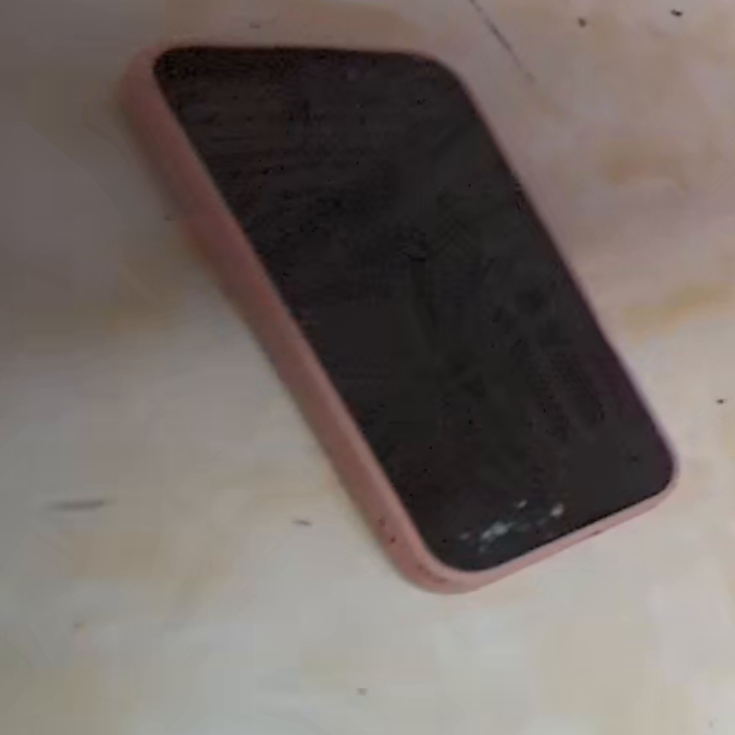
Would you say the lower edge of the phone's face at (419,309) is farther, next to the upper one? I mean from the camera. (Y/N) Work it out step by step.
Normal (right, down, forward): x=0.37, y=-0.43, z=-0.83
Result: N
